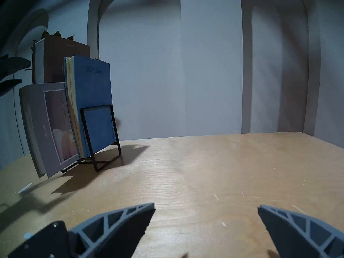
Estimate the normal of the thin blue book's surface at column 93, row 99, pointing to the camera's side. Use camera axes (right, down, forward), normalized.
x=0.94, y=0.04, z=-0.33
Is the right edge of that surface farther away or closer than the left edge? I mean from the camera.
Farther away
